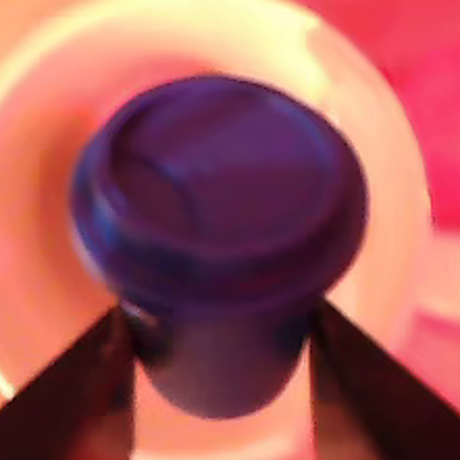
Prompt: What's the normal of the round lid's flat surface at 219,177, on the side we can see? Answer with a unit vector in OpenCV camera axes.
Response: (0.06, -0.51, -0.86)

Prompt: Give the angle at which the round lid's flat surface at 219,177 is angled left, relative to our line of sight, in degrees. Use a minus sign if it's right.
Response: -4

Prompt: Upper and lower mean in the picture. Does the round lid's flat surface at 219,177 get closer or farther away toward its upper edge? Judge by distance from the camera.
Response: farther away

